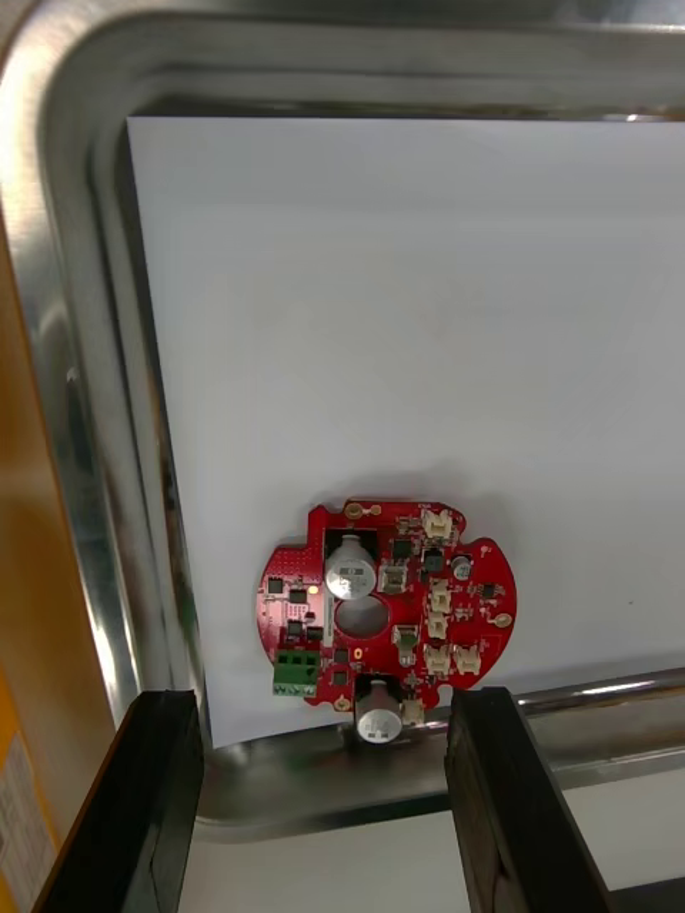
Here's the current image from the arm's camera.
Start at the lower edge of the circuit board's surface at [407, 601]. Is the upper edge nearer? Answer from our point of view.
yep
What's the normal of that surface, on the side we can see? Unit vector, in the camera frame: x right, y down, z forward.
(0.02, 0.39, -0.92)
